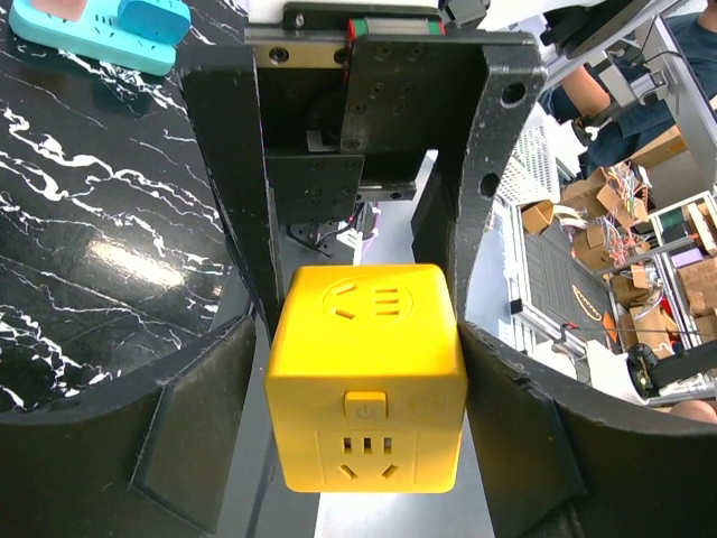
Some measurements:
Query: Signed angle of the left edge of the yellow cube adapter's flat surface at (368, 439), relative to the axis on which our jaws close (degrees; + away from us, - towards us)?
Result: 0
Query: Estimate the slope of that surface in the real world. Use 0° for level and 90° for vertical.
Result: 66 deg
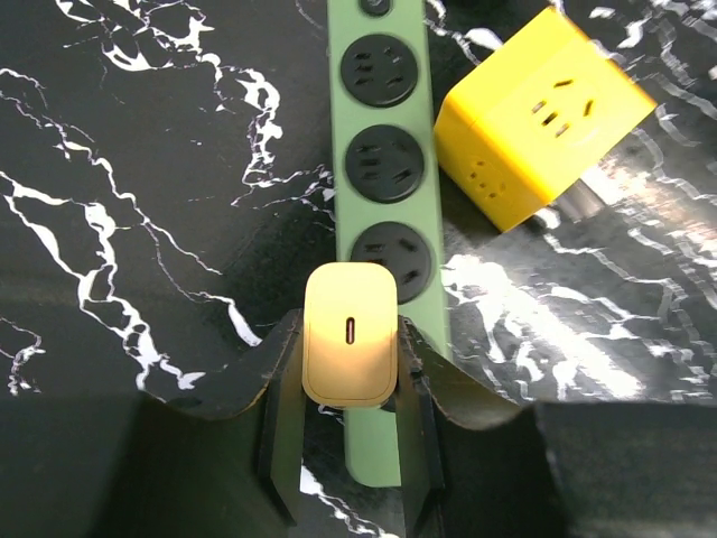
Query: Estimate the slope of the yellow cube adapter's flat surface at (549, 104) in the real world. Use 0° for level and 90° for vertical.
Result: 0 deg
